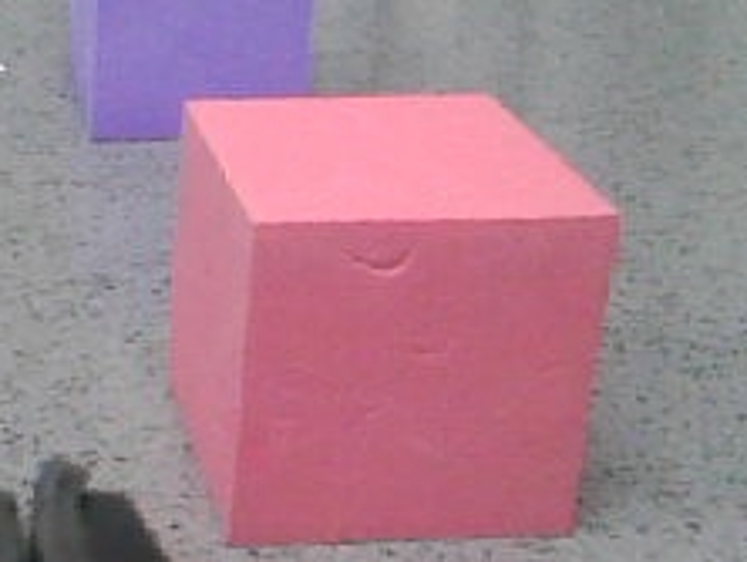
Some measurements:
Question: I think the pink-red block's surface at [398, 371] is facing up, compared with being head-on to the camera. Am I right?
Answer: No.

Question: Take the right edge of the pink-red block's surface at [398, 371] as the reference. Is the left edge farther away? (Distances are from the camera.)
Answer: No.

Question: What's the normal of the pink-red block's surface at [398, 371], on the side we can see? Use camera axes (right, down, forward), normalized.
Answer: (0.24, 0.41, -0.88)

